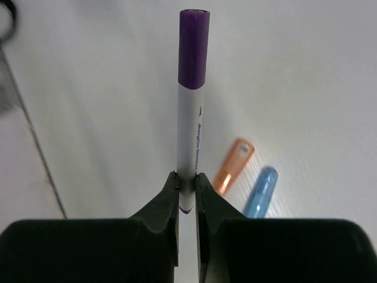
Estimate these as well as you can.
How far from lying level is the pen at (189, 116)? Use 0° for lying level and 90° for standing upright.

31 degrees.

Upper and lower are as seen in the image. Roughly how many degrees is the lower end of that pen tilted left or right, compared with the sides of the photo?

2 degrees left.

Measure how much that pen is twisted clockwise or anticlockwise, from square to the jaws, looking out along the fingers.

3 degrees clockwise.

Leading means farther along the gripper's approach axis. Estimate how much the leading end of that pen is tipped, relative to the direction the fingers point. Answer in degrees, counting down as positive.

-73

